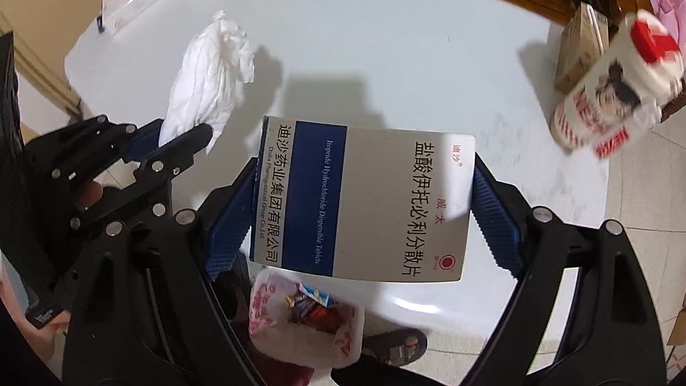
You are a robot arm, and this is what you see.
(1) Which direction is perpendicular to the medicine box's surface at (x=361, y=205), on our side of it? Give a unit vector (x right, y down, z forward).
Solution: [-0.08, 0.07, -0.99]
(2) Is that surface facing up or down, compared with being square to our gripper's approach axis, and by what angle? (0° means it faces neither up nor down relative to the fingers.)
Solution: 33 degrees up
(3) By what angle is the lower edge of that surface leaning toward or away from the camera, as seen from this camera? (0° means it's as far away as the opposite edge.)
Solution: 7 degrees away from the camera
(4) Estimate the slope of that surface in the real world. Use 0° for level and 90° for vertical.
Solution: 13 degrees
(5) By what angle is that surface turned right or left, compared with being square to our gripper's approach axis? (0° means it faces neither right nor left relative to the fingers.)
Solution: 0 degrees
